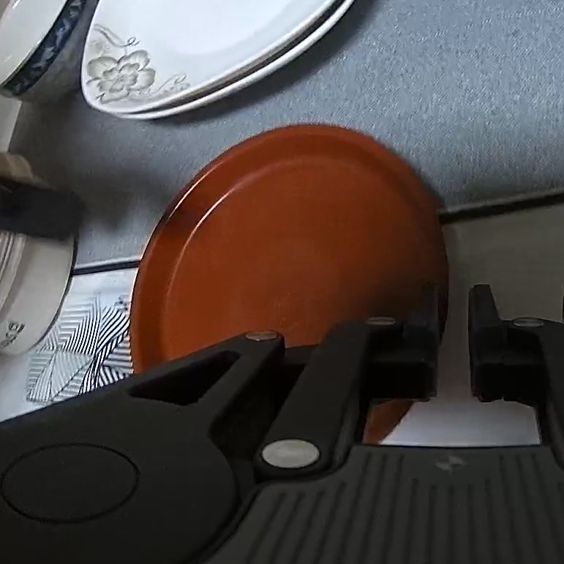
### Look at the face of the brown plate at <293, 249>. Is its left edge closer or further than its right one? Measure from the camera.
further

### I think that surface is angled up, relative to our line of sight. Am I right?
yes

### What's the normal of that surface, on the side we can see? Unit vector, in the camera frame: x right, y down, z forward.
(-0.52, -0.16, -0.84)

